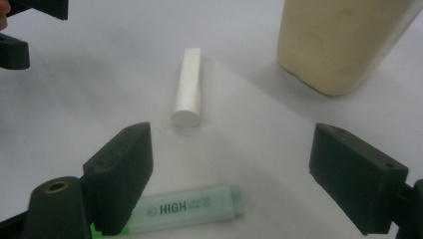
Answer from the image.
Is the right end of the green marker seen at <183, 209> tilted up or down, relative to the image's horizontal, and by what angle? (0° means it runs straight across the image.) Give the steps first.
Ends: right <241, 199>; left <120, 219>
Result: up by 10°

